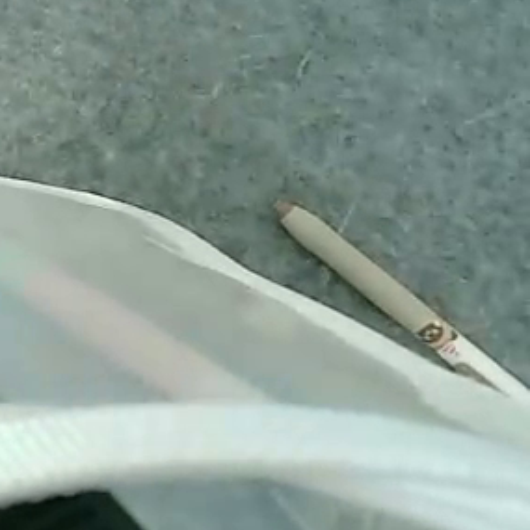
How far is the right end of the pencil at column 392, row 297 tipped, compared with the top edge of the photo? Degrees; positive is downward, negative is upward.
39
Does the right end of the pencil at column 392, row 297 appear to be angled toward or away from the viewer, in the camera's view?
Away.
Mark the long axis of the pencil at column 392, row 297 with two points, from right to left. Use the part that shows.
column 522, row 402 and column 276, row 205
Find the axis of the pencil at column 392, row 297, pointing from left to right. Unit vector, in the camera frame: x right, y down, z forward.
(0.74, 0.64, 0.22)
